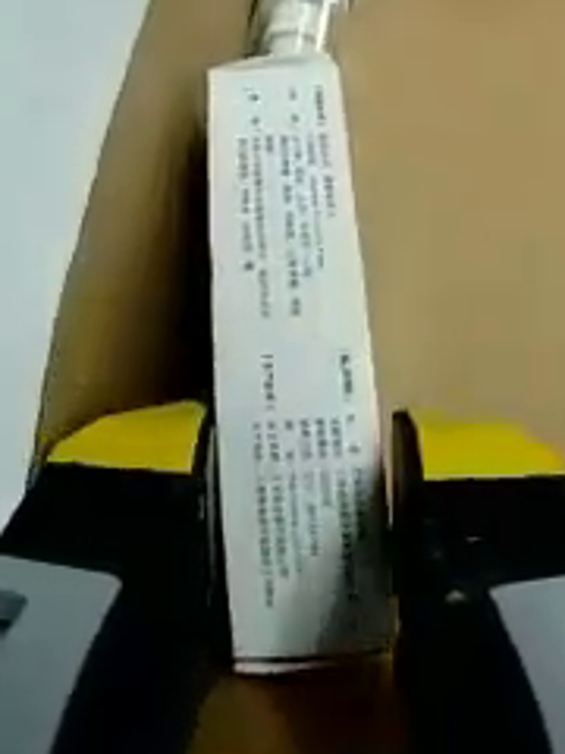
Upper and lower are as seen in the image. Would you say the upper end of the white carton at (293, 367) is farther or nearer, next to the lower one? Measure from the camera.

Farther

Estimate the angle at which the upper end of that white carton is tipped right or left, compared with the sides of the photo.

4 degrees left

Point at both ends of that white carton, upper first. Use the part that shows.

(275, 59) and (315, 668)

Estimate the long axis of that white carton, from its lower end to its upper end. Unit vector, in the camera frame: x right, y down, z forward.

[-0.06, -0.99, 0.10]

